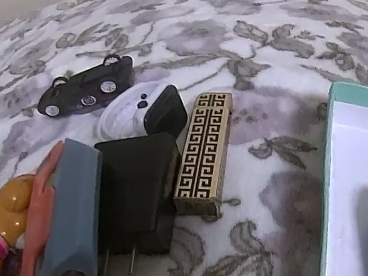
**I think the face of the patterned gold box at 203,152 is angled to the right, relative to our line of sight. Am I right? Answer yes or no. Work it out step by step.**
Normal (right, down, forward): (-0.18, -0.70, -0.69)
Result: no

